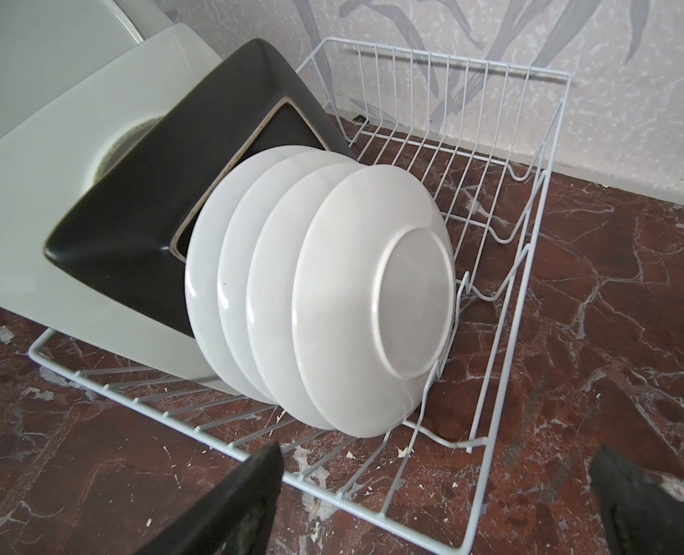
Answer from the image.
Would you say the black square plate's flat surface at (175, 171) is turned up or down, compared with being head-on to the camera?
up
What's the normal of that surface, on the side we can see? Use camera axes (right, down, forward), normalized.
x=0.38, y=-0.16, z=-0.91
